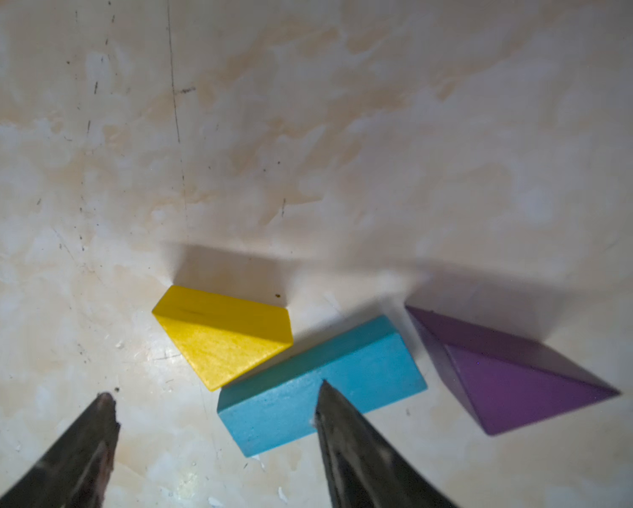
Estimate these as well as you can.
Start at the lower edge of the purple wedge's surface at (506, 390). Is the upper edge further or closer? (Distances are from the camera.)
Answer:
Closer
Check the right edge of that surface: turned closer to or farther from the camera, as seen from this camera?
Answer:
Farther from the camera
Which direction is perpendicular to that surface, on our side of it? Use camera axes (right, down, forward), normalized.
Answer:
(0.16, 0.24, -0.96)
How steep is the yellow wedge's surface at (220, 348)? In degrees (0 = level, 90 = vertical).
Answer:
1°
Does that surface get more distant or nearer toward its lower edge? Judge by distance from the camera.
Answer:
More distant
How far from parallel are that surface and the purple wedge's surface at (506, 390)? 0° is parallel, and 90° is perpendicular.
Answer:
2°
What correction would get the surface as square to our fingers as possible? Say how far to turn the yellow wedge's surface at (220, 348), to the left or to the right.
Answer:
Turn it to the right by 8°
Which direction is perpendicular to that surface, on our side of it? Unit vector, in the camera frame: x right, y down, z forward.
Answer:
(0.17, 0.26, -0.95)
